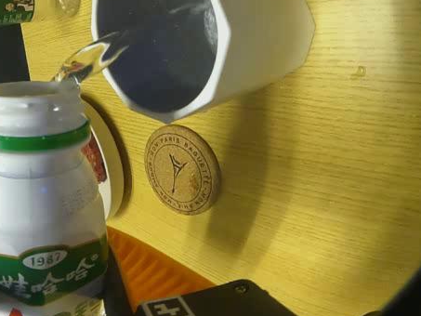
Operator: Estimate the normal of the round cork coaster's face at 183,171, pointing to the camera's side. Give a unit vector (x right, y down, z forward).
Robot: x=-0.63, y=0.28, z=-0.72
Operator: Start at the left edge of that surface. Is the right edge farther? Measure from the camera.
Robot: no
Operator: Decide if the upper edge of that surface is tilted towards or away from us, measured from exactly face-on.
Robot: towards
